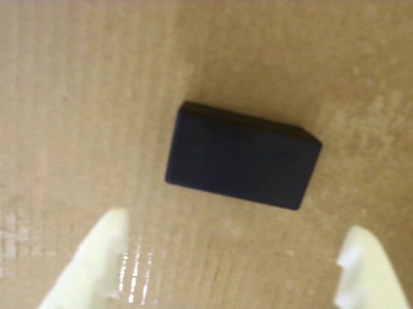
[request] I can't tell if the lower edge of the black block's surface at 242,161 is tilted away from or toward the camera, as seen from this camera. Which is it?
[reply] away from the camera
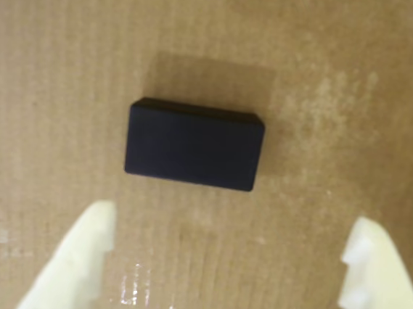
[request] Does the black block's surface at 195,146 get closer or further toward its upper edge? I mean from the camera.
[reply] closer
